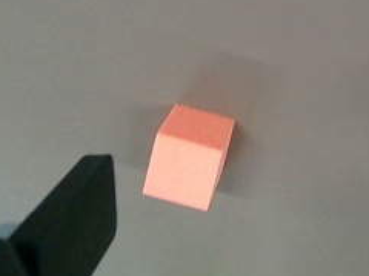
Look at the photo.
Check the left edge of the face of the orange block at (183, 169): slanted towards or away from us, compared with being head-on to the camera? Away from us
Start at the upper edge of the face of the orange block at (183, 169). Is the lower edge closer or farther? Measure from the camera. Farther
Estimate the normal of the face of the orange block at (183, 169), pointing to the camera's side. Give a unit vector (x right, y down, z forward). x=-0.23, y=0.44, z=-0.87
